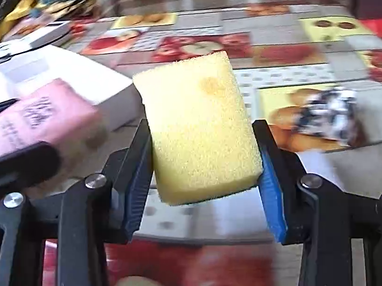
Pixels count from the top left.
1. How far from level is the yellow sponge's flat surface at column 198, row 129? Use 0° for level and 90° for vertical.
30°
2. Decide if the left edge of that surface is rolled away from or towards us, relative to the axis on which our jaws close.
away
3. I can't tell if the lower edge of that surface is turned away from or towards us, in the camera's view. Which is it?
towards
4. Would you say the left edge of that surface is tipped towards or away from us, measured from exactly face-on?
away
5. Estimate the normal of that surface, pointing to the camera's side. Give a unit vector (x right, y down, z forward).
(-0.22, -0.33, -0.92)
